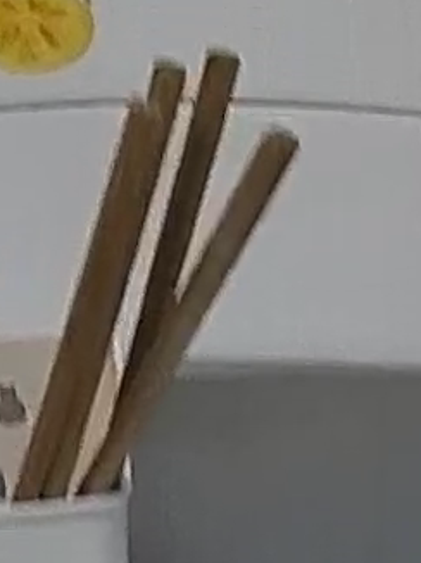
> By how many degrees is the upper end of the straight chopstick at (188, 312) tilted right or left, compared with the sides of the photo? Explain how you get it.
Ends: upper (287, 130); lower (86, 496)
Result: 29 deg right
